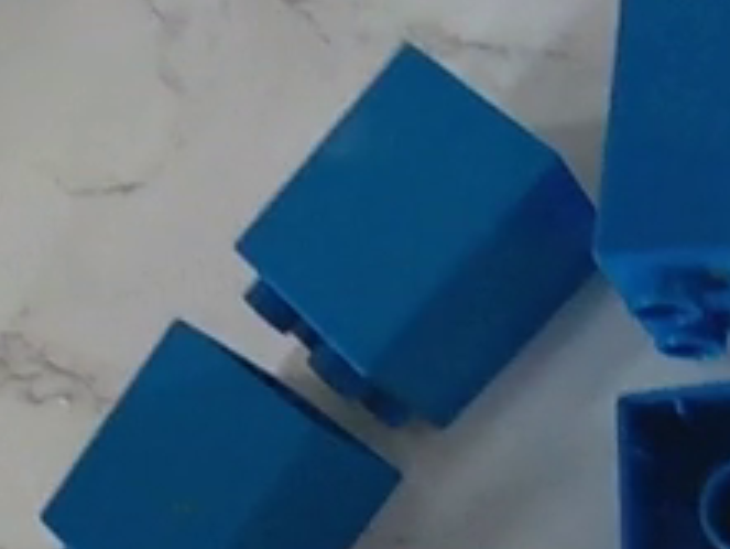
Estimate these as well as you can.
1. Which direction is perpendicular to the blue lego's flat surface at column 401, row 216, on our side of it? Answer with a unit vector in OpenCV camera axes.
[-0.40, -0.35, -0.85]
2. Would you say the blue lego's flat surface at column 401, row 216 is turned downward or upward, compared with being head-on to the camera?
Upward
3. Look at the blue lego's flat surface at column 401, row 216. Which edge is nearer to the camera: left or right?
The right edge
